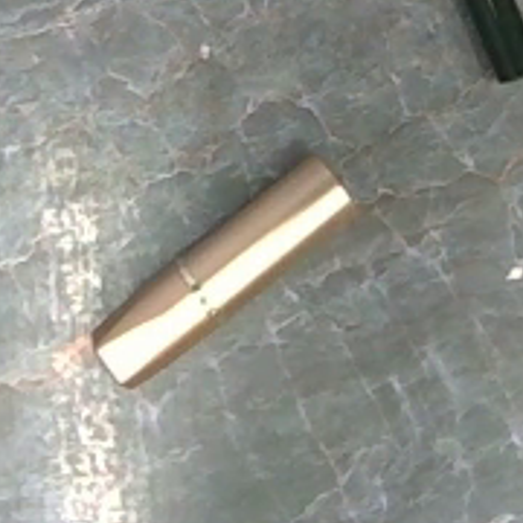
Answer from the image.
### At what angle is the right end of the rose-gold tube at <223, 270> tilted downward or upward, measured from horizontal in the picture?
40° up

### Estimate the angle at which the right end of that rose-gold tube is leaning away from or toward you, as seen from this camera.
6° toward

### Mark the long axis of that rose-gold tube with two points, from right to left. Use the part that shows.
<336, 175> and <104, 367>

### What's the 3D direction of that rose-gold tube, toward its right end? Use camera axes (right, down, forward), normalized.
(0.78, -0.62, -0.08)

